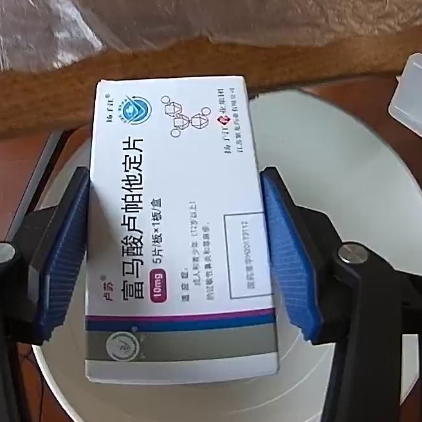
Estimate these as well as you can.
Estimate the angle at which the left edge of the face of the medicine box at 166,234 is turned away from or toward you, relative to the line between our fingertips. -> Away by 1°
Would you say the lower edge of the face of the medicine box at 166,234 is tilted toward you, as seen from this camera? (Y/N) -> Y
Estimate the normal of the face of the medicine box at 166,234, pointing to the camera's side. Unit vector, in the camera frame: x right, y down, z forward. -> x=0.08, y=-0.29, z=-0.95
